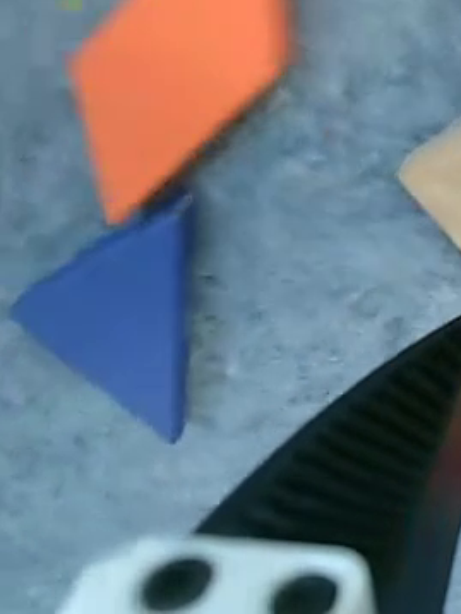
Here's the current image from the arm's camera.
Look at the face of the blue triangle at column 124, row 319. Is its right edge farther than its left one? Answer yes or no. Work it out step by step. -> Normal (right, down, forward): (-0.28, 0.60, -0.75)
Result: no
